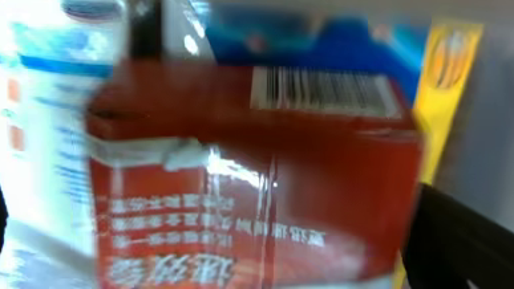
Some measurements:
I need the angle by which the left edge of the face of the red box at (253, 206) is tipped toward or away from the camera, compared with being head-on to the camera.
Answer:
Away by 2°.
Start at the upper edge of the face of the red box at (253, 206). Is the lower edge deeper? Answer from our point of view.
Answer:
Yep.
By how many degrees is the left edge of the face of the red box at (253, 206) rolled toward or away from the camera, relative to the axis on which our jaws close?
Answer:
Away by 8°.
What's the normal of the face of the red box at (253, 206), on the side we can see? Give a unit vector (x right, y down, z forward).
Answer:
[-0.01, 0.45, -0.89]
